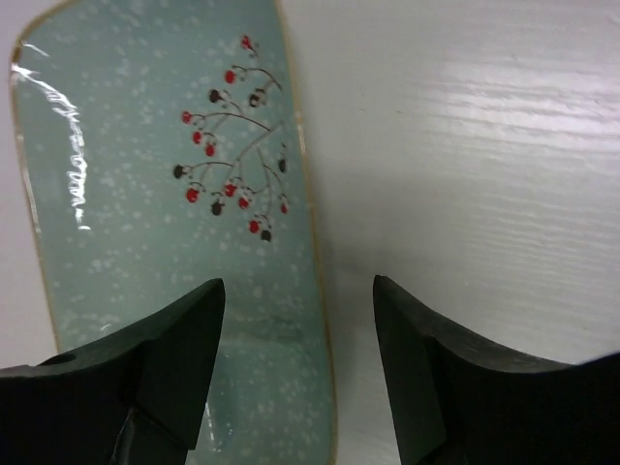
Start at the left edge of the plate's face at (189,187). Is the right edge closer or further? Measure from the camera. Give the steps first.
Normal (right, down, forward): x=-0.26, y=0.13, z=-0.96
Result: Closer
